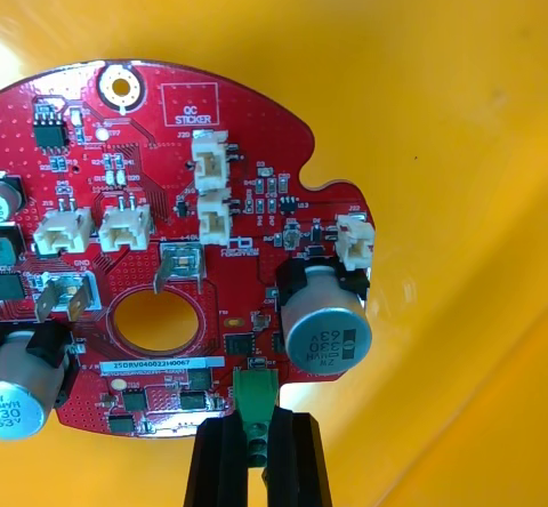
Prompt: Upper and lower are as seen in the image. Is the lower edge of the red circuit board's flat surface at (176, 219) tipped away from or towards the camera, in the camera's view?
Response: Away

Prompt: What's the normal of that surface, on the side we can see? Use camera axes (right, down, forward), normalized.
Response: x=0.12, y=0.47, z=-0.87

